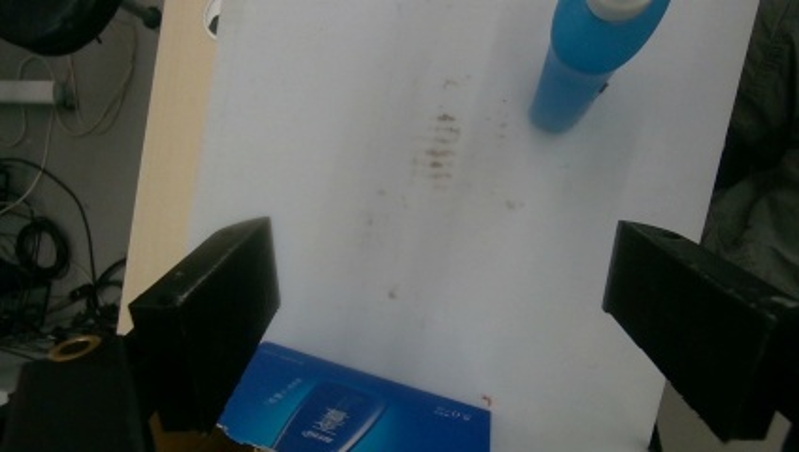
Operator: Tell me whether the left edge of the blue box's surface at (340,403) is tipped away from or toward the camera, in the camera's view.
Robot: toward
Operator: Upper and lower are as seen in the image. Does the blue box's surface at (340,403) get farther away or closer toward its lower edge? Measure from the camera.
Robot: closer
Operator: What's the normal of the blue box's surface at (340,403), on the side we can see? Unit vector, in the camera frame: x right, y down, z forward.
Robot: (0.21, -0.98, -0.08)
